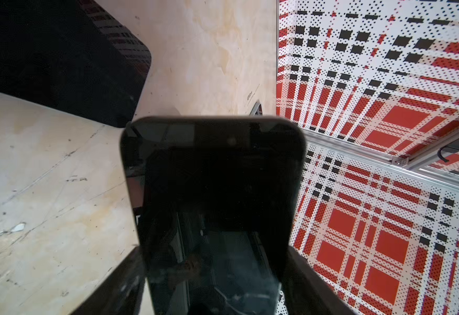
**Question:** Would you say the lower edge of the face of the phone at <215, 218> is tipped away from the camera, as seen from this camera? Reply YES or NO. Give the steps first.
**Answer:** Normal (right, down, forward): x=0.06, y=0.34, z=-0.94
Result: YES

